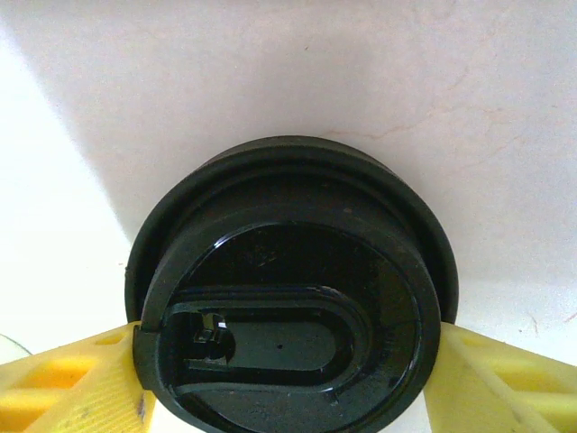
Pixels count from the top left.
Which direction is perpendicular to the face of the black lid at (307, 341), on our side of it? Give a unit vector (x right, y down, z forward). [-0.02, 0.30, -0.96]
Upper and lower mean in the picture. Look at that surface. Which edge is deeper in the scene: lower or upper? lower
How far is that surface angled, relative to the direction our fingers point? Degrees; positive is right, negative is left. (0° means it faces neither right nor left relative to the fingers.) -1
